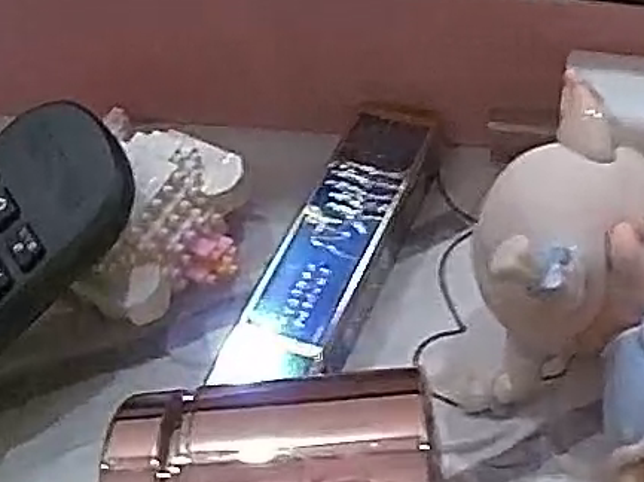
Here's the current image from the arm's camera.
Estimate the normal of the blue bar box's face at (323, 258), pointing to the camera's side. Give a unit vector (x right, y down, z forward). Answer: [-0.14, -0.59, -0.80]
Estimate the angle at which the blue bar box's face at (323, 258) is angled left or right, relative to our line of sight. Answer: Left by 10°.
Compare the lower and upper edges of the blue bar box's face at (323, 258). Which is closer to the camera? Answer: Lower.
